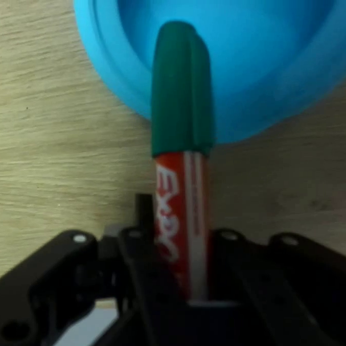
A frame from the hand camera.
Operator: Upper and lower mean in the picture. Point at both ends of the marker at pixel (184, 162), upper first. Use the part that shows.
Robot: (183, 20) and (184, 299)
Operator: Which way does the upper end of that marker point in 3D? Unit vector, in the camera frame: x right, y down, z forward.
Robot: [0.00, -0.99, 0.14]
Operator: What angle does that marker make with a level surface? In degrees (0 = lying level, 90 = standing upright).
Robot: 37 degrees
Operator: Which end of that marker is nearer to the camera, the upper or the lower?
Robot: lower
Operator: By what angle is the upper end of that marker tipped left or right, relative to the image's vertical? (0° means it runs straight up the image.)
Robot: 0 degrees
